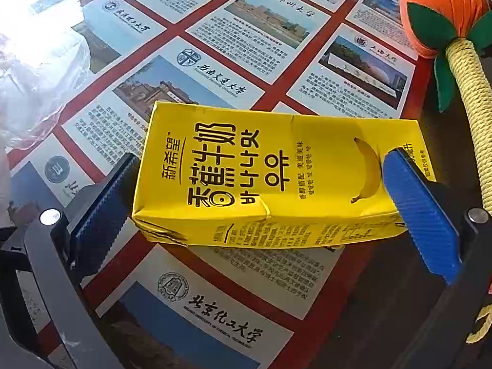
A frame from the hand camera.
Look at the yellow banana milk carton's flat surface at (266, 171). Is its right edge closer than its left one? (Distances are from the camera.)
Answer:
No
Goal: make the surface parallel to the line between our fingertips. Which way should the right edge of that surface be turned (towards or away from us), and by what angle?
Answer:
Turn it 10° towards us
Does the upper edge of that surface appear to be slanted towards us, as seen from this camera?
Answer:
No
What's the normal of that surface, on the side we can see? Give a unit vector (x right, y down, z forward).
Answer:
(0.13, -0.32, -0.94)
